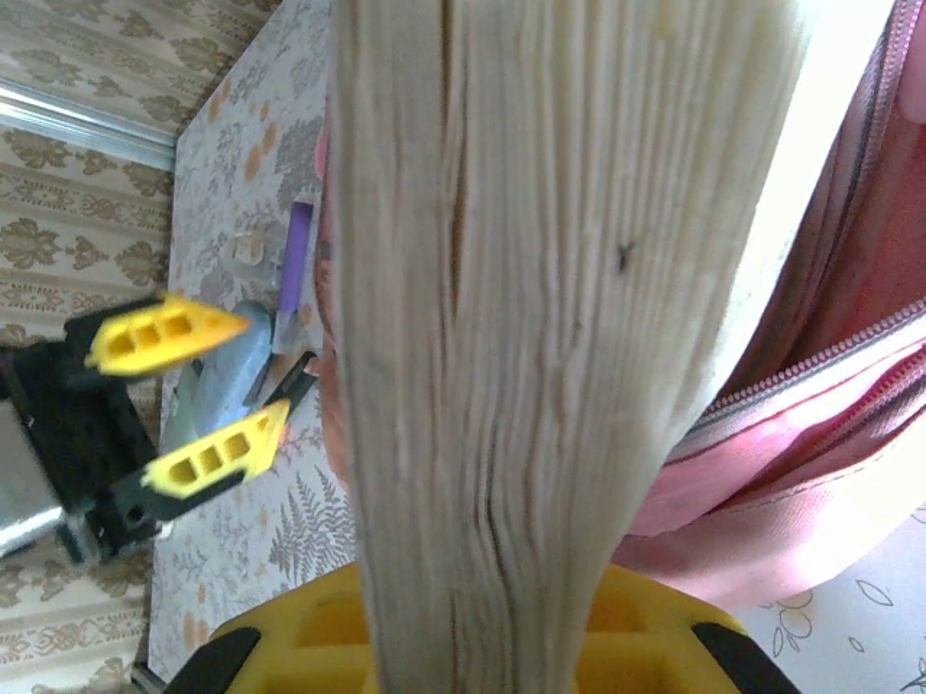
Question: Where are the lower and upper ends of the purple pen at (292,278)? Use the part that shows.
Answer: (281,354) and (303,202)

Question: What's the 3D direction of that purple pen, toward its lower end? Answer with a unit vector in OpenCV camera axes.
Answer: (-0.16, 0.99, 0.05)

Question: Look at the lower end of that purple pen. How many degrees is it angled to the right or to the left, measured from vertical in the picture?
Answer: 8 degrees to the left.

